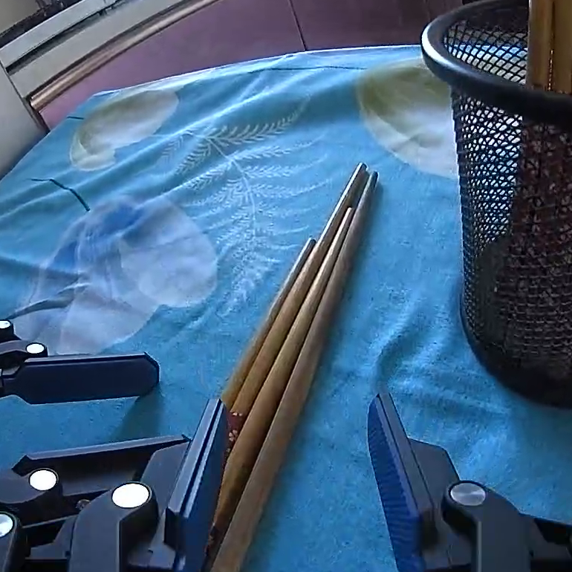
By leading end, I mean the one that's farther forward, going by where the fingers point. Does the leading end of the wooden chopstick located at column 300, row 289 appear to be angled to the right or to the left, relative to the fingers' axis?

to the right

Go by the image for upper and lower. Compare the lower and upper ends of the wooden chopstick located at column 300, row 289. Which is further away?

the upper end

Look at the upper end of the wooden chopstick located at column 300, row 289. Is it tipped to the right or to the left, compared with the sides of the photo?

to the right

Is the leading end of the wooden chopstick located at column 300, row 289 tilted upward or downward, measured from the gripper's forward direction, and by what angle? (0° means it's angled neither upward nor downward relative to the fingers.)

40 deg upward

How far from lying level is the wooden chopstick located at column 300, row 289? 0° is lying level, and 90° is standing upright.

0 deg

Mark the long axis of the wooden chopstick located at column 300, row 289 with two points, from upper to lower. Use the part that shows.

column 363, row 164 and column 236, row 414

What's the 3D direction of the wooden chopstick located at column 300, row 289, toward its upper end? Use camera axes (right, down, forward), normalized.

x=0.39, y=-0.74, z=0.54

